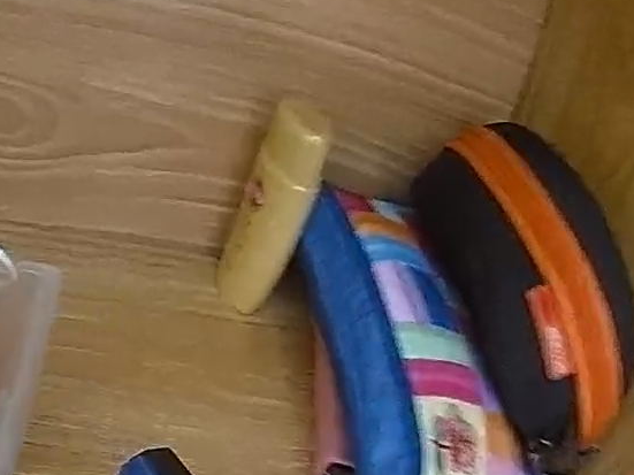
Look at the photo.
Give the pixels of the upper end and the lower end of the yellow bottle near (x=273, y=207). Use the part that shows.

(x=306, y=103) and (x=234, y=309)

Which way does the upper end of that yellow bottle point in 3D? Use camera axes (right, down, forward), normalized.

x=0.36, y=-0.81, z=-0.47

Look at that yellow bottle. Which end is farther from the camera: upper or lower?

Lower.

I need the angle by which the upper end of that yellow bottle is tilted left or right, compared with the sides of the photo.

19 degrees right.

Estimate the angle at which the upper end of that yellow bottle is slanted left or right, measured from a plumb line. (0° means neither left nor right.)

2 degrees left.

